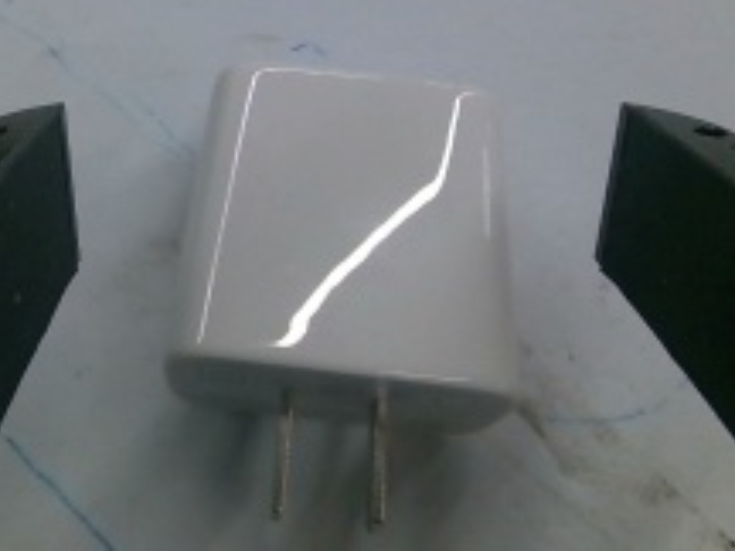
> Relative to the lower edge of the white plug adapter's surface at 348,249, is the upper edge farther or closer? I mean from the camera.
Farther.
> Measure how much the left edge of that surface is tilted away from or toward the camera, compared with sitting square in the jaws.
1° toward the camera.
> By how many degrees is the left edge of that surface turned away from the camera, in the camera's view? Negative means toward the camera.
-7
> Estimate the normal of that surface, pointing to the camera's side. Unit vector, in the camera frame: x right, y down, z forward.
(0.14, -0.40, -0.91)
